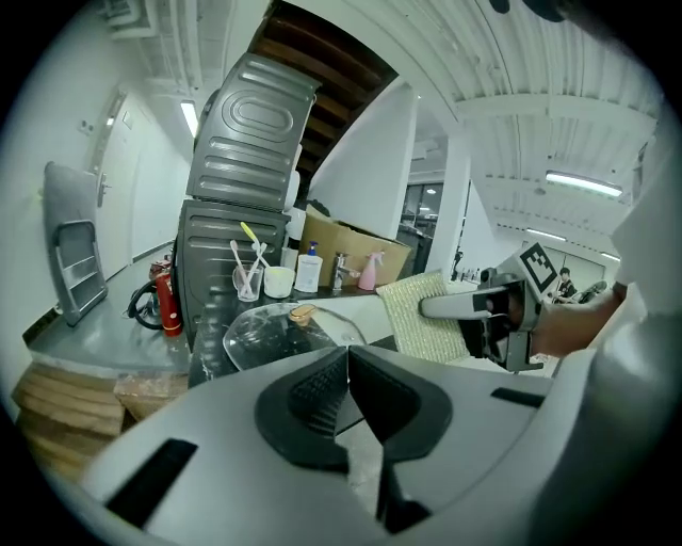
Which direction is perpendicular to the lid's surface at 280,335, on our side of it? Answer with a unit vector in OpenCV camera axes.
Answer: x=0.21, y=-0.96, z=-0.20
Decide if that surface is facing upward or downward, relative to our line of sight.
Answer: up
